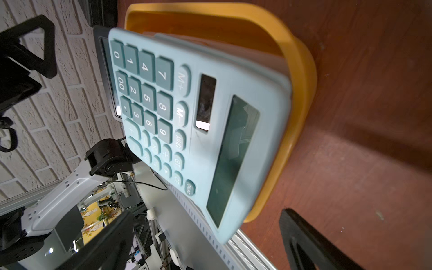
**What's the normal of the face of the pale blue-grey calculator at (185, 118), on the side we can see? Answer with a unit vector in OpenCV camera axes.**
x=-0.50, y=0.37, z=-0.78

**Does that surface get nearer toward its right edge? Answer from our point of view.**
Yes.

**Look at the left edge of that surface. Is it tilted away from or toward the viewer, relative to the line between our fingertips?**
Away from the viewer.

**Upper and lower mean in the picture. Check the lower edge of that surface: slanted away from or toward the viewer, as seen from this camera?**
Away from the viewer.

